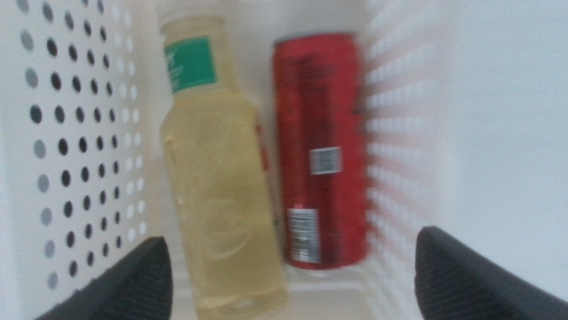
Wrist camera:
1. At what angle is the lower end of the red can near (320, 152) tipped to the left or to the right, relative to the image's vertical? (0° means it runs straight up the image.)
3 degrees to the right
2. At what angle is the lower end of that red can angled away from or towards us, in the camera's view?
6 degrees away from us
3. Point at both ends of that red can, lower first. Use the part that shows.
(326, 269) and (315, 34)
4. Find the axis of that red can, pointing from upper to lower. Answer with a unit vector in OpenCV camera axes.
(0.06, 0.99, 0.11)
